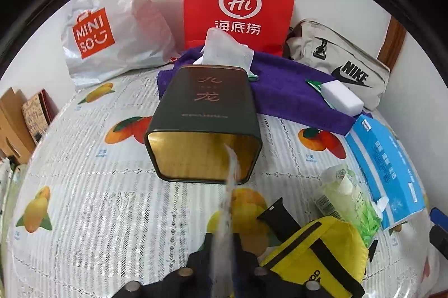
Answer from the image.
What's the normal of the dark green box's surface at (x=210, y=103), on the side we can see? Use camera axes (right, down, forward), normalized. [0.09, -0.65, -0.75]
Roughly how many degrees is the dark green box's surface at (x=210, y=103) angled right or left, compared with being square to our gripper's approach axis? right by 5 degrees
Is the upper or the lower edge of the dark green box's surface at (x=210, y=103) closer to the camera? lower
